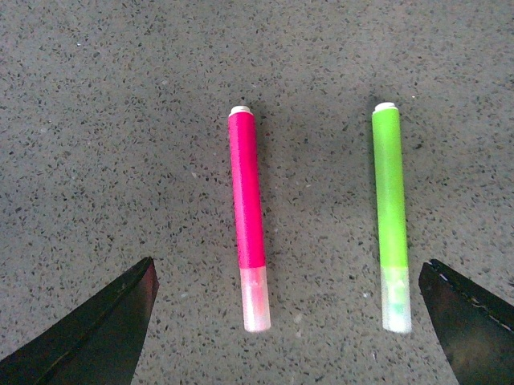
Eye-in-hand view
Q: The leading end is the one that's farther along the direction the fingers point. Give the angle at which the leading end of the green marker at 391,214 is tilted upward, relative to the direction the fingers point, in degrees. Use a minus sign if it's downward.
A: 54
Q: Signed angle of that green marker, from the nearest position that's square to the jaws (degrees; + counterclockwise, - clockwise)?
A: 2
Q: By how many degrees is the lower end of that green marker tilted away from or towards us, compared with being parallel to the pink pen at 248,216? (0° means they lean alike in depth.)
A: 1 deg away
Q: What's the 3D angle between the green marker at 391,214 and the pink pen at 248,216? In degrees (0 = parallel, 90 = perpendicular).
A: 4 deg
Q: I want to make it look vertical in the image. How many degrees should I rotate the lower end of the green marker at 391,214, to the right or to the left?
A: turn it 3 deg left
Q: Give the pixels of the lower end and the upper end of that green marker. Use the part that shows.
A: 398,332 and 384,102
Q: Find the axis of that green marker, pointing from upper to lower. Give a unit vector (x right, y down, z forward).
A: [0.01, 0.99, -0.12]
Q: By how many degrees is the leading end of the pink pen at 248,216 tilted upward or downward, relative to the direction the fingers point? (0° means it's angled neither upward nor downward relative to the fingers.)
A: 51 deg up
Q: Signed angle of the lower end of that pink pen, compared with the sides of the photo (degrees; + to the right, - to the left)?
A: 4
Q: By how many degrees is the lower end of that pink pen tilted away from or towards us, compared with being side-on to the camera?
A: 6 deg towards
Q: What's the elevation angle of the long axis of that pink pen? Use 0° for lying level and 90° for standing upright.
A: 1 deg
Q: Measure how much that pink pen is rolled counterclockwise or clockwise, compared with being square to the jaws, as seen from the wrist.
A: 7 deg CCW
